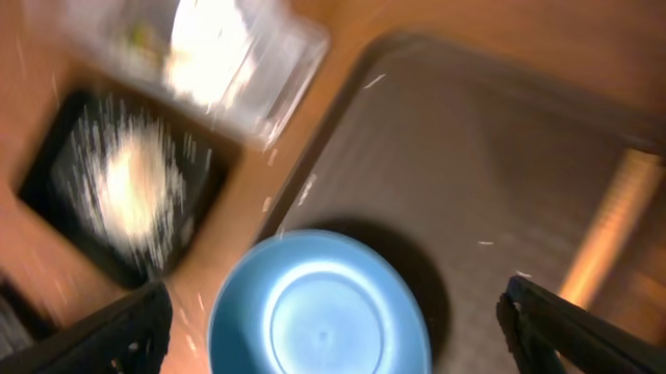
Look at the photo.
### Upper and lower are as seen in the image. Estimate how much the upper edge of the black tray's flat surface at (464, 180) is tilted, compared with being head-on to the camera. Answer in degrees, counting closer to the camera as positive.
-9

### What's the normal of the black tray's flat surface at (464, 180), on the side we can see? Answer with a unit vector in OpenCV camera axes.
[-0.27, -0.15, -0.95]

